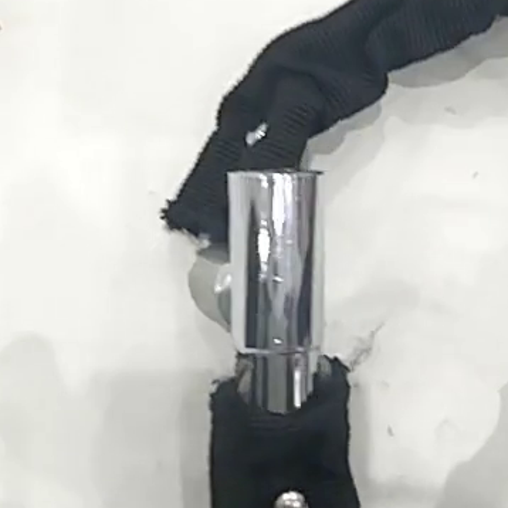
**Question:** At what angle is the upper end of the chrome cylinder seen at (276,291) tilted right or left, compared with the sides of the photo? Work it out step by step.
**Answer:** Ends: upper (267,170); lower (285,413)
Result: left by 4 degrees

